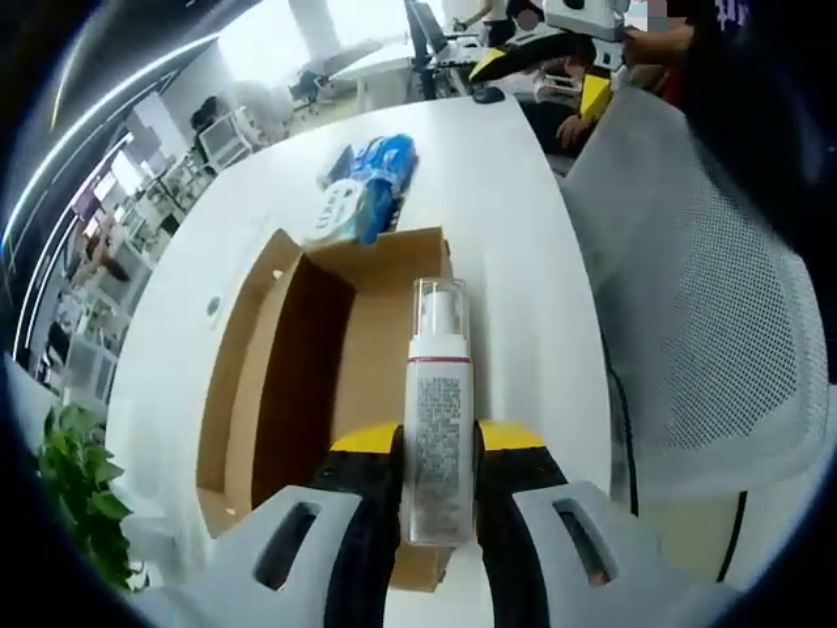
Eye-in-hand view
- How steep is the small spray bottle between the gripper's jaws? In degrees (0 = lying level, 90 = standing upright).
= 1 degree
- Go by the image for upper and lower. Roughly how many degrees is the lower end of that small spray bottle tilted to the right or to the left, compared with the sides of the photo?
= 1 degree to the left
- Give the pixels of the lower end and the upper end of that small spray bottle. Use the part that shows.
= (434, 546) and (439, 279)
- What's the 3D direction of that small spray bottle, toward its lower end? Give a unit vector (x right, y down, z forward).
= x=-0.04, y=0.89, z=-0.45
